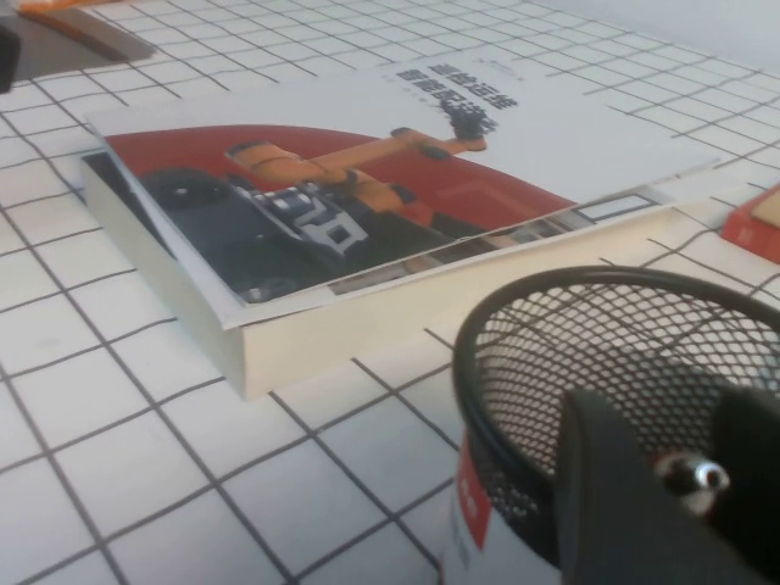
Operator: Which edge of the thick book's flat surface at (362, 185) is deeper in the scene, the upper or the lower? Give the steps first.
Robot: Normal (right, down, forward): x=0.06, y=-0.81, z=-0.58
Result: Upper.
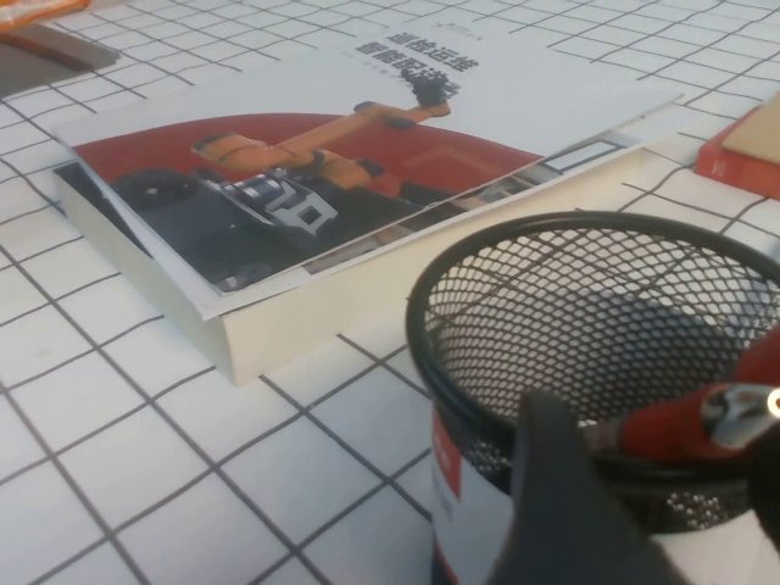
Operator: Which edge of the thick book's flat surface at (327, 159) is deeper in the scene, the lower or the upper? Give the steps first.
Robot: Normal (right, down, forward): x=-0.04, y=-0.80, z=-0.60
Result: Upper.
